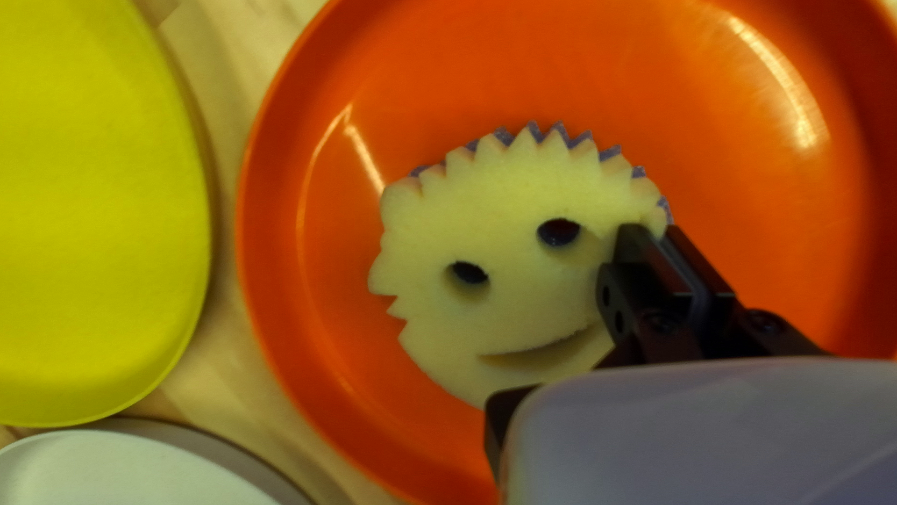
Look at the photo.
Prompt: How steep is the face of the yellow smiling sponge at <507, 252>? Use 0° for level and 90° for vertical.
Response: 7 deg

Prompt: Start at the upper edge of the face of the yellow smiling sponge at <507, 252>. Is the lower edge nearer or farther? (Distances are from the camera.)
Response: farther

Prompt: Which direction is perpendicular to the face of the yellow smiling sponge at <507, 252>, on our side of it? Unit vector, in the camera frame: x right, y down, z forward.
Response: [-0.19, 0.44, -0.88]

